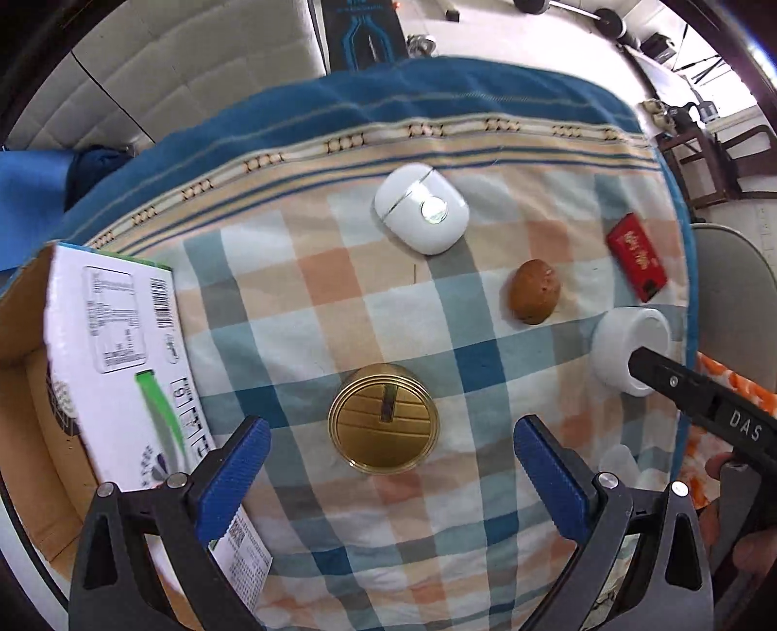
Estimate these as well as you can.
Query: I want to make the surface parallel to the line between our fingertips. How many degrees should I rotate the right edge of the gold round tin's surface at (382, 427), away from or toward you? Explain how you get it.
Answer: Normal (right, down, forward): [0.03, 0.03, -1.00]
Line between the fingertips: [1.00, 0.01, 0.01]
Result: Turn it toward me by 1 deg
